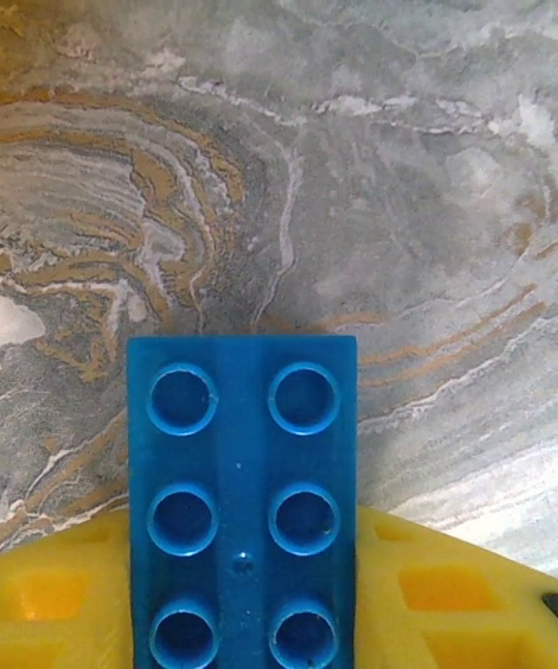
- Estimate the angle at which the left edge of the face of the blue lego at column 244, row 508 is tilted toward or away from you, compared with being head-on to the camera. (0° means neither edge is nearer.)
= toward me by 1 deg
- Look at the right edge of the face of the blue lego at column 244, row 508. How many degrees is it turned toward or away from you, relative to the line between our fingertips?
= 0 deg
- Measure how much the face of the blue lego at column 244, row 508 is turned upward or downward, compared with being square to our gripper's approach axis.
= upward by 25 deg
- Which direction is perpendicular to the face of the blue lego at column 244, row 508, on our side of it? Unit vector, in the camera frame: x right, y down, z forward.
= (0.08, 0.01, -1.00)
